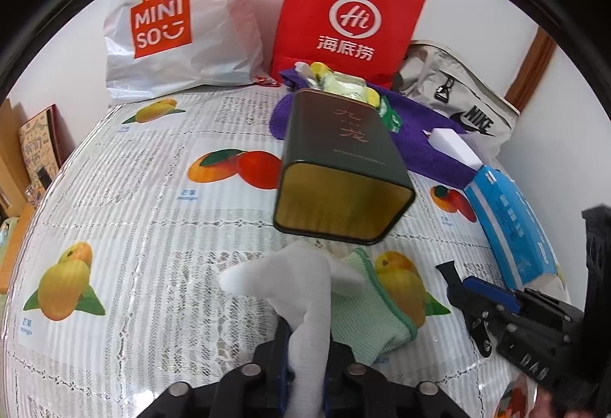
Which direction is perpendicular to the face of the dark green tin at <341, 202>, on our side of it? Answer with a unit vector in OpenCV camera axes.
(-0.03, 0.75, -0.66)
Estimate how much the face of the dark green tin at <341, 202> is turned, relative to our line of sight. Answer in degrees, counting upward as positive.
-47
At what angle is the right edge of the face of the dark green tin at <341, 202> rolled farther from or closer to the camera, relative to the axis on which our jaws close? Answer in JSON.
{"direction": "closer", "degrees": 2}
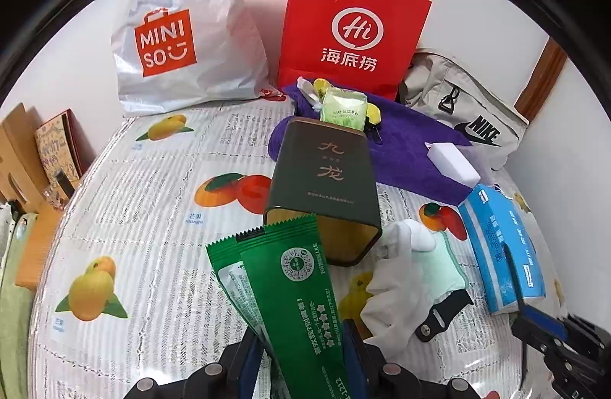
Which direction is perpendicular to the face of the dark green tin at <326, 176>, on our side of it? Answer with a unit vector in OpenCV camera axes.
(0.16, -0.65, -0.74)
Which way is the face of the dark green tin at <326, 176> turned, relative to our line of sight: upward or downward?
Up
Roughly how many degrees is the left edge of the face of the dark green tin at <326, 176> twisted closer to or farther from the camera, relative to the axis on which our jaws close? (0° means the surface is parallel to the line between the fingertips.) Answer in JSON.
{"direction": "closer", "degrees": 8}
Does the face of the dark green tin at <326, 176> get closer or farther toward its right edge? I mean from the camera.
Farther
